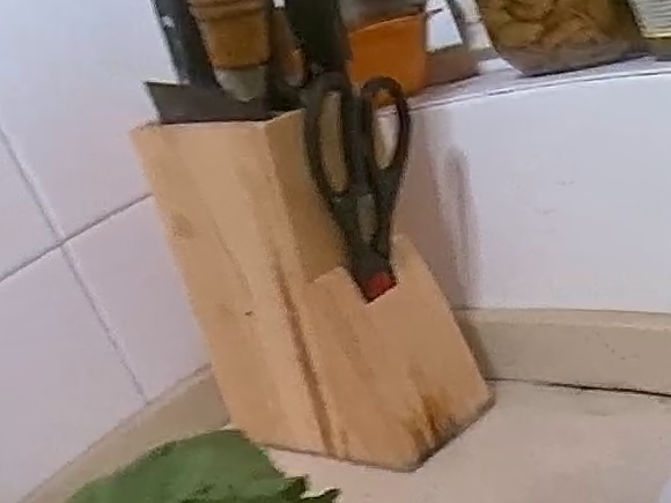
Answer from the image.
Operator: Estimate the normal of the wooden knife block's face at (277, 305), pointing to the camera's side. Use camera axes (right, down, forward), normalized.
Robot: x=-0.67, y=0.40, z=-0.62
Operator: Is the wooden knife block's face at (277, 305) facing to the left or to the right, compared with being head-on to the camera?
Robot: Left
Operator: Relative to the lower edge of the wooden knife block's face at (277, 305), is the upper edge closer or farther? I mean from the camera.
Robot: Closer
